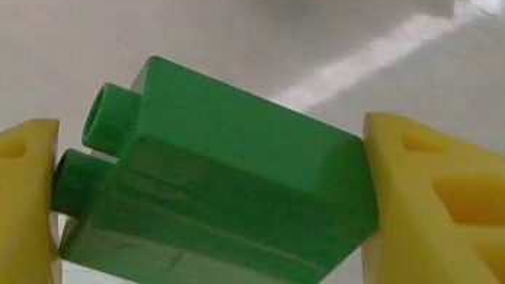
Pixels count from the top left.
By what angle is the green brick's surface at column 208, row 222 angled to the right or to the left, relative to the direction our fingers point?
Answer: 0 degrees
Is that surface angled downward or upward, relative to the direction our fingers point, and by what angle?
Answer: Down by 2 degrees
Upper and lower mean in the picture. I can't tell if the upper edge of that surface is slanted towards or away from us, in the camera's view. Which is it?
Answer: Towards
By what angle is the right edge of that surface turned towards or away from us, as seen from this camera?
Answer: 0 degrees
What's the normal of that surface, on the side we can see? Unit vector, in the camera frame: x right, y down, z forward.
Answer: (0.06, 0.74, -0.67)
